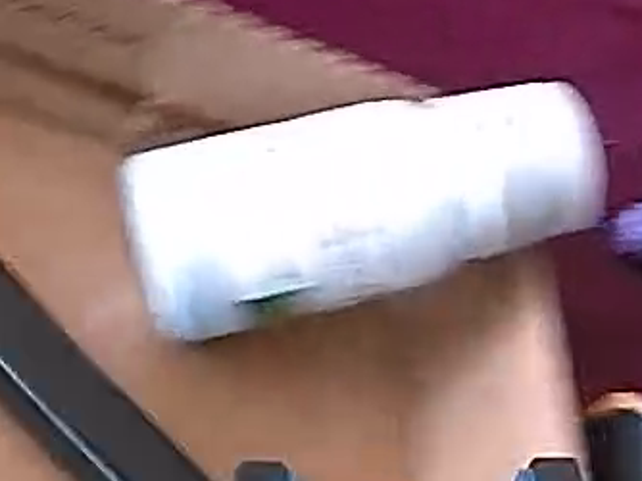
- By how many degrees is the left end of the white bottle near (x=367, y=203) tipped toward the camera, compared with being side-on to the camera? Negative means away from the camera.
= 14
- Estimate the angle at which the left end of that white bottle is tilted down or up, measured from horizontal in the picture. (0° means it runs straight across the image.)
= down by 15°
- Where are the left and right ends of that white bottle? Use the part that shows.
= (x=134, y=265) and (x=600, y=142)
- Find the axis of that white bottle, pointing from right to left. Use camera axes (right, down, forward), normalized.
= x=-0.95, y=0.25, z=-0.18
